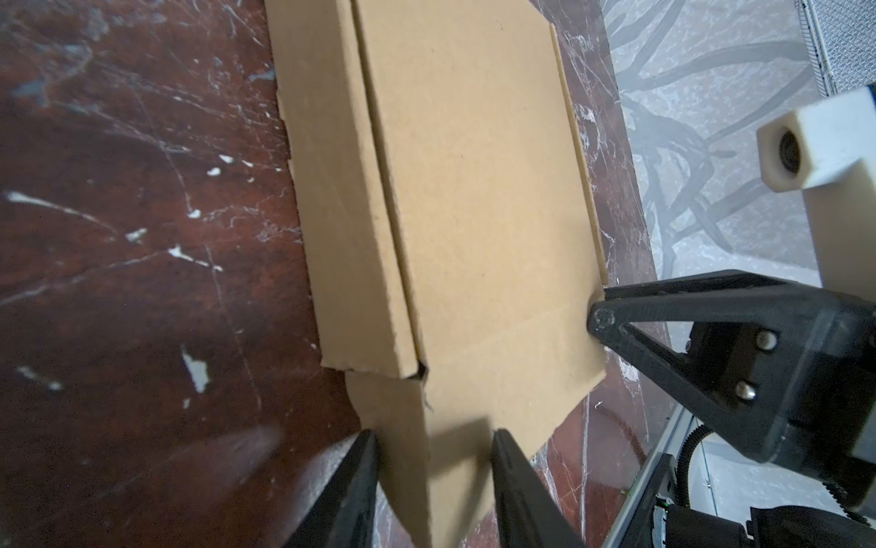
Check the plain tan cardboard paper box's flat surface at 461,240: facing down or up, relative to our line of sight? Up
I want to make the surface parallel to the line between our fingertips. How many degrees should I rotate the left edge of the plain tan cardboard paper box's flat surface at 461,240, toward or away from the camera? Turn it away from the camera by 43°
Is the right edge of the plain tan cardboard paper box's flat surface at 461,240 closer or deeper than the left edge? Deeper
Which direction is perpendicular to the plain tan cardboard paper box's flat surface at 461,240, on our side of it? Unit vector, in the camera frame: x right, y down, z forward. x=0.69, y=-0.15, z=-0.71
